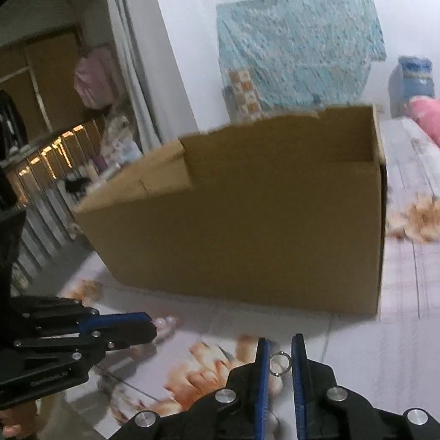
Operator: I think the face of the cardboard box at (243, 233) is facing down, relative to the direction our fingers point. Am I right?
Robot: yes
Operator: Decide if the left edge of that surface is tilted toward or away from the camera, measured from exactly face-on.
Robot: away from the camera
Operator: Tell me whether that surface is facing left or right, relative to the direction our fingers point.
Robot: left
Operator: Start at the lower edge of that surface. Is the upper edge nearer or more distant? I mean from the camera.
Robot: nearer
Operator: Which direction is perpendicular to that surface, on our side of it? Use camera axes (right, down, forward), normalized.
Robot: [-0.44, 0.59, -0.68]
